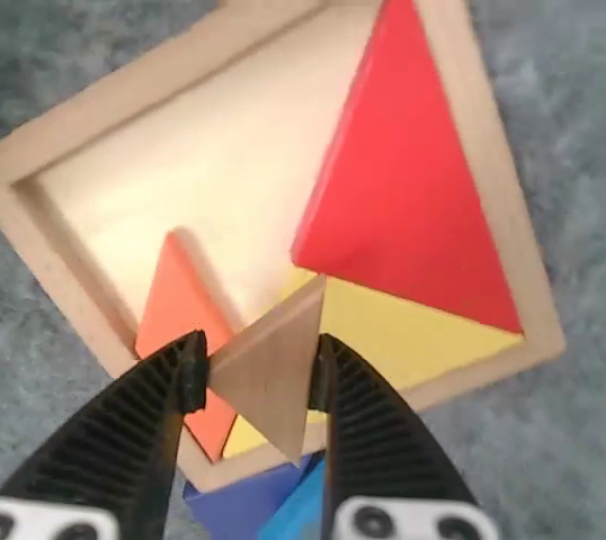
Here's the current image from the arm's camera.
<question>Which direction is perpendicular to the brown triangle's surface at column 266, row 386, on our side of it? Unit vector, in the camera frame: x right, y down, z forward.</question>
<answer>[-0.23, 0.15, -0.96]</answer>
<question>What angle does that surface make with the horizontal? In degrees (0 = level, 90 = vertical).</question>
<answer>25°</answer>
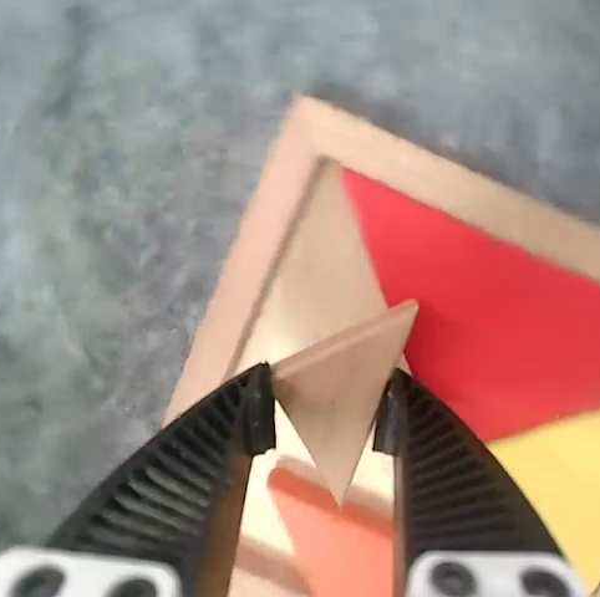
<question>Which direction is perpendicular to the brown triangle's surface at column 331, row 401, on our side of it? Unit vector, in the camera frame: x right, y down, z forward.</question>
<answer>[-0.13, 0.22, -0.97]</answer>
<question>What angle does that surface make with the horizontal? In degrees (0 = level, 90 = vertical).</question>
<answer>2°</answer>
